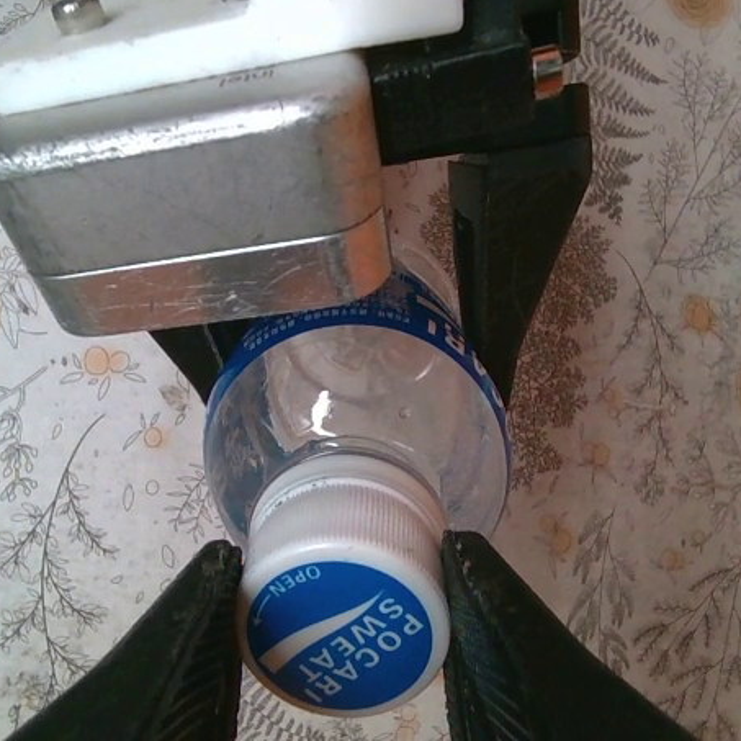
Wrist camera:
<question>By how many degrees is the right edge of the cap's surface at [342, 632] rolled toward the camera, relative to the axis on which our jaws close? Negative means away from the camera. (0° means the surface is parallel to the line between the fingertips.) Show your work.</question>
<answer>Normal (right, down, forward): x=-0.05, y=0.35, z=-0.94
Line between the fingertips: x=1.00, y=-0.02, z=0.06
Result: 6</answer>
